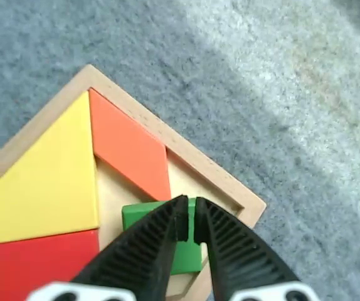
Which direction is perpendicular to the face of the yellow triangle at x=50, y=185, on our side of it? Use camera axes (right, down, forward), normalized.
[0.09, -0.21, -0.97]
